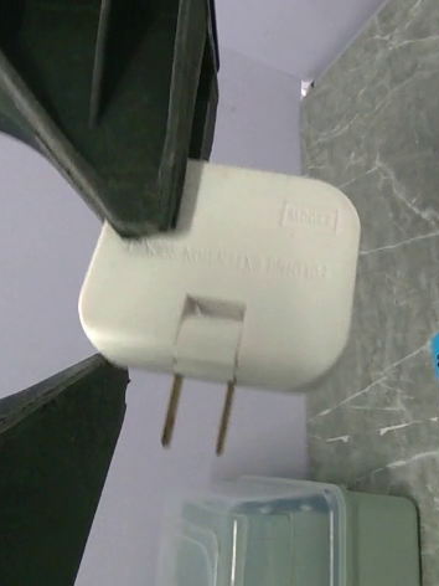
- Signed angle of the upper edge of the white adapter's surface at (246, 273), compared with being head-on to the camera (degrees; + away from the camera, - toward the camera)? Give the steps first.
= Normal (right, down, forward): x=-0.08, y=-0.34, z=-0.94
Result: 22
